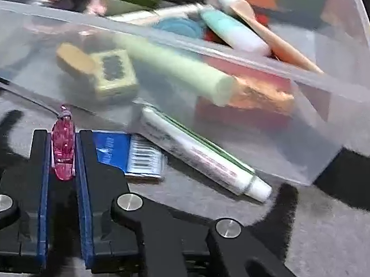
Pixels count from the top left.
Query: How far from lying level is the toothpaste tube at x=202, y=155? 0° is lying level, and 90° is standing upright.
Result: 10°
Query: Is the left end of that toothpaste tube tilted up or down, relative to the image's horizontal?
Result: Up
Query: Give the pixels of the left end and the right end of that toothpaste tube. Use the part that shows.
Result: x=135, y=113 and x=268, y=197
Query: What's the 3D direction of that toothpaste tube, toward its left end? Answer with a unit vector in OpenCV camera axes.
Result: (-0.85, -0.53, 0.08)
